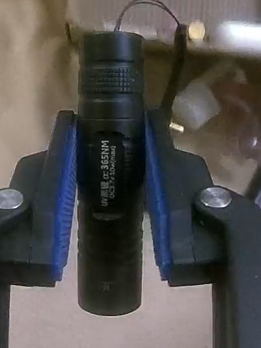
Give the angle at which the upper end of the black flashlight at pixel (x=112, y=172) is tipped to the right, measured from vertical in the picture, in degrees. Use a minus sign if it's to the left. 0
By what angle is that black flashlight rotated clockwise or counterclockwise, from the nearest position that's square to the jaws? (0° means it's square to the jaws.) 0 degrees
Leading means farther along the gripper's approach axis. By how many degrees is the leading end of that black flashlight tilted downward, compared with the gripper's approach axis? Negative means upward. -63
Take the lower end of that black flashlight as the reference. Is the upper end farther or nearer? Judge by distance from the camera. Nearer
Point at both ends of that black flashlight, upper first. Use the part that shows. (x=113, y=27) and (x=111, y=315)
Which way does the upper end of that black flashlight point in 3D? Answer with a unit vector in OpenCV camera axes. x=0.01, y=-0.98, z=-0.19
